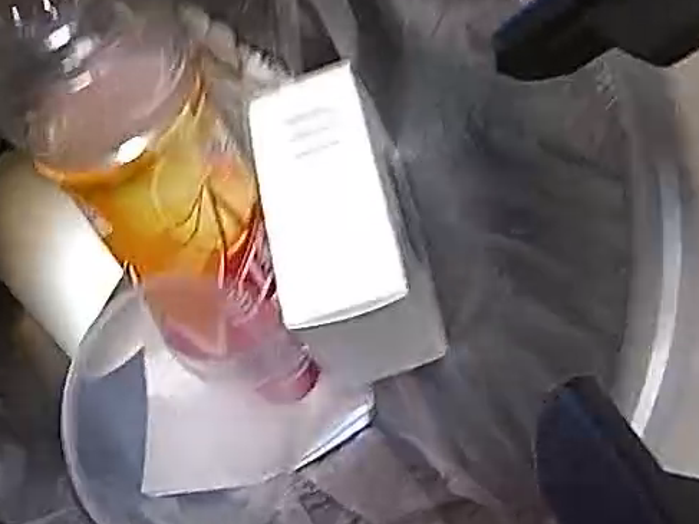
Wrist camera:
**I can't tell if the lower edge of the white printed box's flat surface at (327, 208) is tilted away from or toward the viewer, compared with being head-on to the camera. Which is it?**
Toward the viewer

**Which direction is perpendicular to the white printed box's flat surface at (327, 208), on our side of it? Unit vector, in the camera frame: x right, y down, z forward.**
x=-0.05, y=-0.29, z=-0.96

